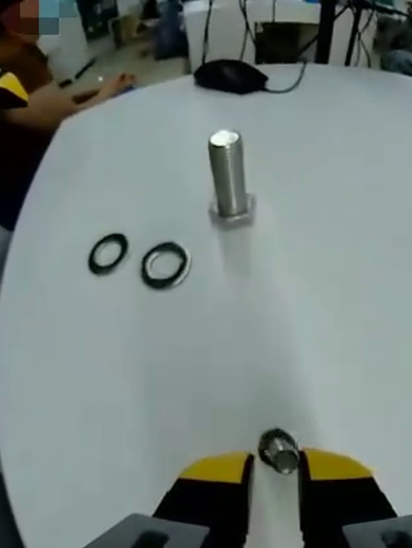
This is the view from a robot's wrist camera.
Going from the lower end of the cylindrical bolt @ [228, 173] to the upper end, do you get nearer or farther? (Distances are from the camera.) Nearer
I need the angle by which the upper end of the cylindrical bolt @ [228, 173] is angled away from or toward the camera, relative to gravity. Away by 2°
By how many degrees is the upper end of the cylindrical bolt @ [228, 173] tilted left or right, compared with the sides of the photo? Left by 6°
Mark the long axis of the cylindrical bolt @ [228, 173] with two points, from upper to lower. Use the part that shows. [224, 130] and [233, 217]
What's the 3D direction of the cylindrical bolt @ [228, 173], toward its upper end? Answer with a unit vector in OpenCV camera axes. [-0.17, -0.53, -0.83]
